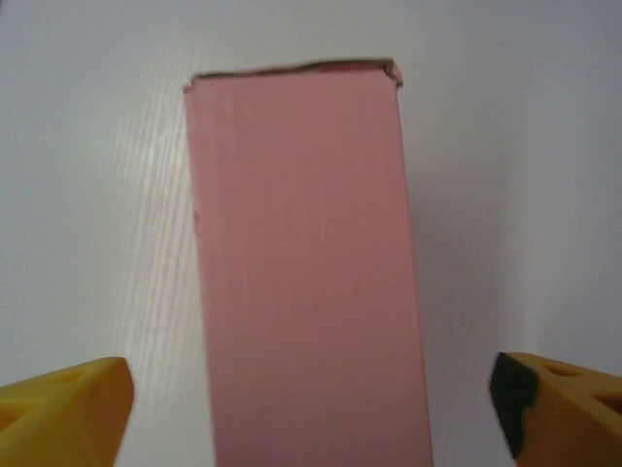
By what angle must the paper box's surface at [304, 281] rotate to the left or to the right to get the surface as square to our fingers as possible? turn it right by 1°
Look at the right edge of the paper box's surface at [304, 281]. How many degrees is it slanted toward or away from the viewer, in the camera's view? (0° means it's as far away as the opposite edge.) toward by 3°
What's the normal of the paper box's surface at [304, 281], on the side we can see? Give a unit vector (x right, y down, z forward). [-0.03, -0.03, -1.00]
